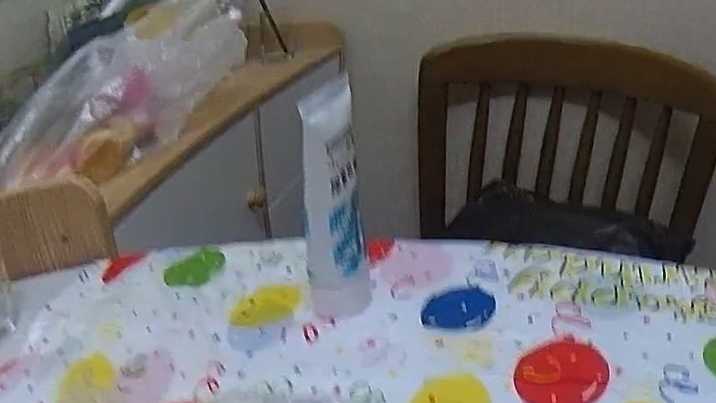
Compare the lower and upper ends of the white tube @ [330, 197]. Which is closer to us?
upper
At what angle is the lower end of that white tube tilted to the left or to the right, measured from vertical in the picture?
2 degrees right
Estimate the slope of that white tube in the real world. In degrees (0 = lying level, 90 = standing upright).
86 degrees
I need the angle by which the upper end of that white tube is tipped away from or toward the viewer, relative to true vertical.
4 degrees away
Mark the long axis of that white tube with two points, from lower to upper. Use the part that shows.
[340, 318] and [329, 77]
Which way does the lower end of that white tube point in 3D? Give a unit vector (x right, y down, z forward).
[0.08, 0.94, 0.33]
